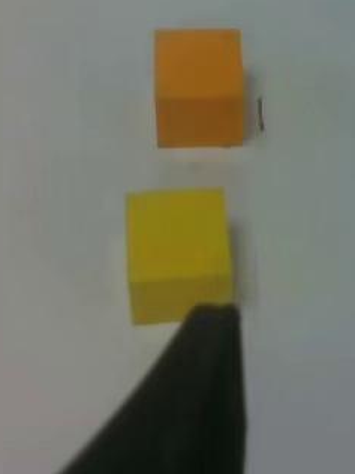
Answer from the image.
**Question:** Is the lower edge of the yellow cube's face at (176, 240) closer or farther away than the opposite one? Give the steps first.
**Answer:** Normal (right, down, forward): x=0.00, y=-0.45, z=-0.89
Result: Closer

